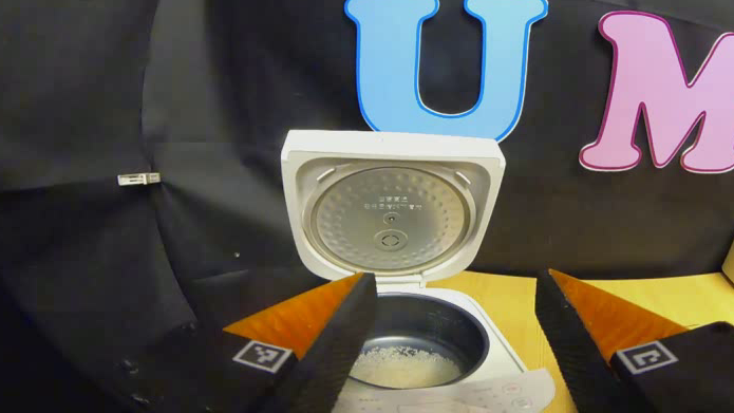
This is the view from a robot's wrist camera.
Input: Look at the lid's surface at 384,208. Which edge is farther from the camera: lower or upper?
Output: The lower edge.
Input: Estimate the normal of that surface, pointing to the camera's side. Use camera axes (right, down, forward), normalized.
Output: [0.03, 0.67, -0.74]
